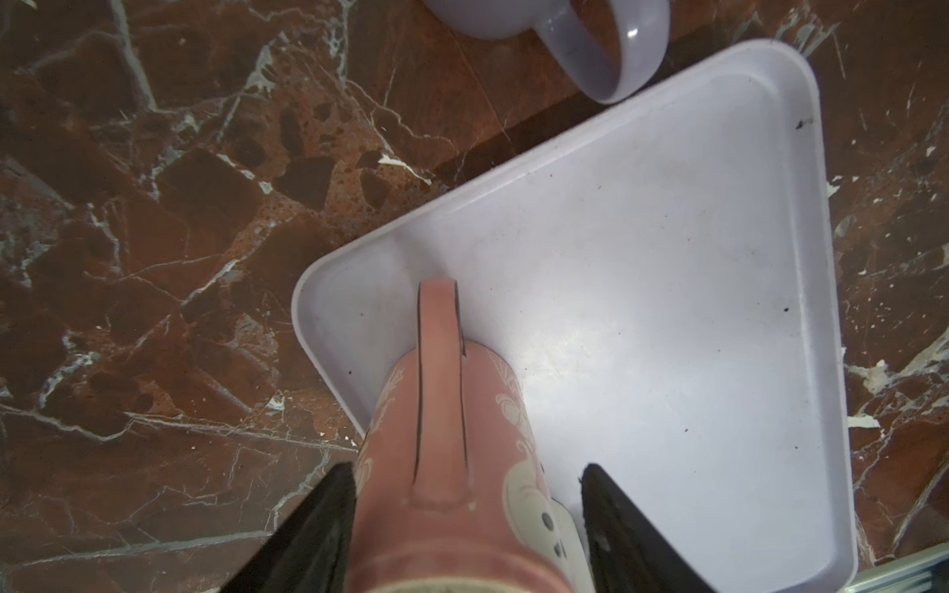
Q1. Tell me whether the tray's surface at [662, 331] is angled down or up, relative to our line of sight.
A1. Down.

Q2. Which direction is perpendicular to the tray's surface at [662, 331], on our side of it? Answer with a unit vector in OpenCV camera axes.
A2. [0.03, 0.34, -0.94]

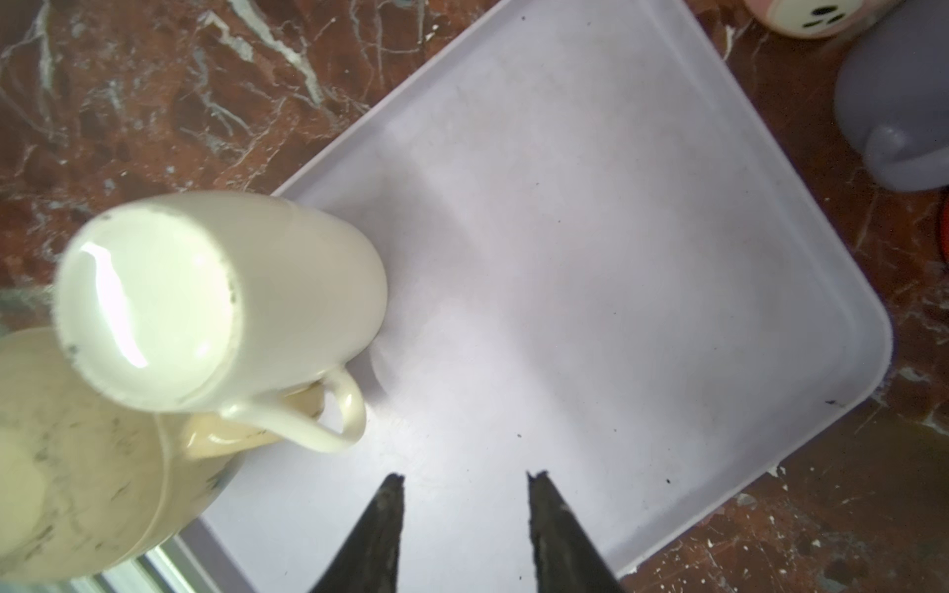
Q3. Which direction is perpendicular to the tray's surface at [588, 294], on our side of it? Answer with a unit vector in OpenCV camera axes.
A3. [0.01, 0.05, -1.00]

